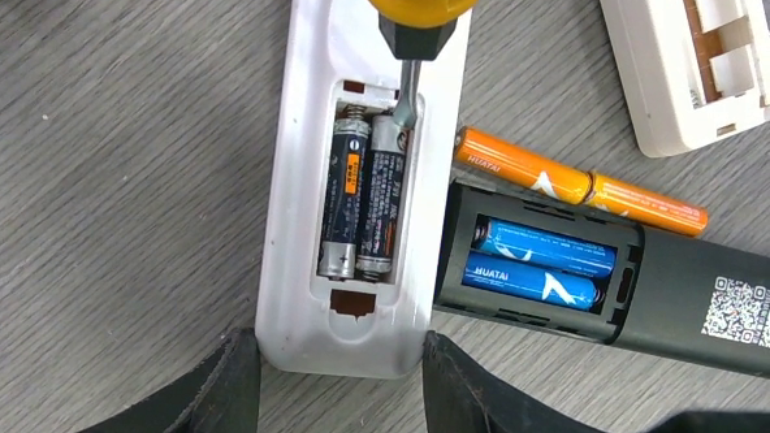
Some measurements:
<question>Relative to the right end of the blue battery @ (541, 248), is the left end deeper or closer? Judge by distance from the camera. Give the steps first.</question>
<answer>Ends: left (474, 231); right (614, 266)
Axis, right to left (right, down, forward): (-0.95, -0.24, -0.18)
Result: Closer</answer>
